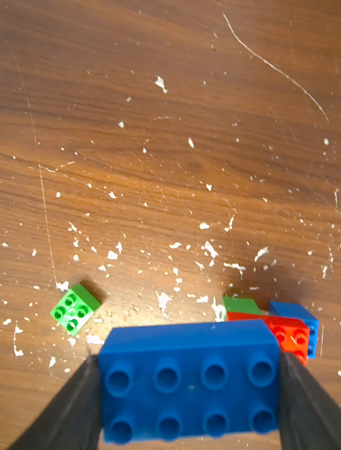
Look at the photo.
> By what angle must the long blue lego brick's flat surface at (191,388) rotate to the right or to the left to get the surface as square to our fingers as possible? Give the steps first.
Normal (right, down, forward): x=-0.05, y=-0.06, z=-1.00
Fingers: x=0.05, y=-0.44, z=0.90
Result: 0 degrees
